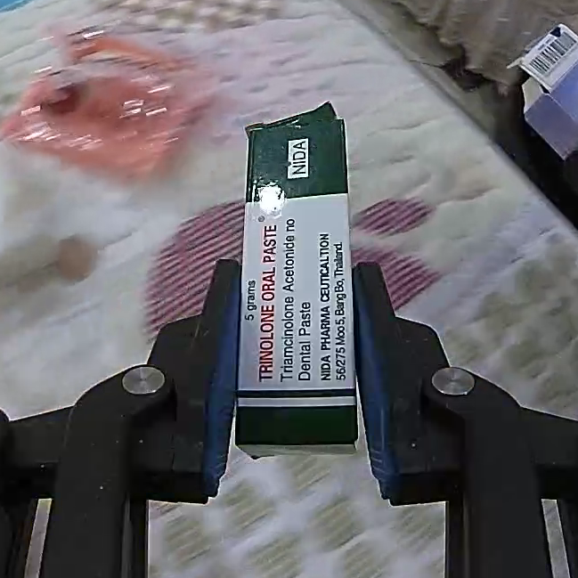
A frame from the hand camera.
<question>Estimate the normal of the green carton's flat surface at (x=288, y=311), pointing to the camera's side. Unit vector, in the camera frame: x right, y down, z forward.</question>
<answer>[-0.21, -0.39, -0.90]</answer>
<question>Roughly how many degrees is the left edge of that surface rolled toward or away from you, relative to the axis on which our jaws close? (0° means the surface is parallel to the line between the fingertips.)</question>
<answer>12° away</answer>
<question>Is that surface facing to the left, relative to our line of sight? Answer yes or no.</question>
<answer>yes</answer>
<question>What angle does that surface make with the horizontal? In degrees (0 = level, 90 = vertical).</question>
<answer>16°</answer>
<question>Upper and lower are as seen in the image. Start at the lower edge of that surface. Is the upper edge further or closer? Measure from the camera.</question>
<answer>further</answer>
